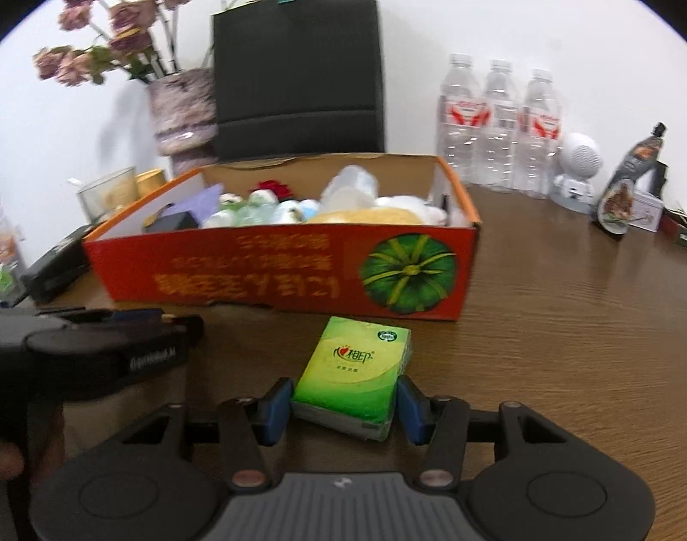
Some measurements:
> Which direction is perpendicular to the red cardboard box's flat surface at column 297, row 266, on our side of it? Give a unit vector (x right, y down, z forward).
(-0.15, 0.57, -0.81)
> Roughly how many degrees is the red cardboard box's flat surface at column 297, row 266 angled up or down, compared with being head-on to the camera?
Down by 35°.
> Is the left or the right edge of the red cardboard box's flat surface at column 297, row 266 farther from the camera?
Left.
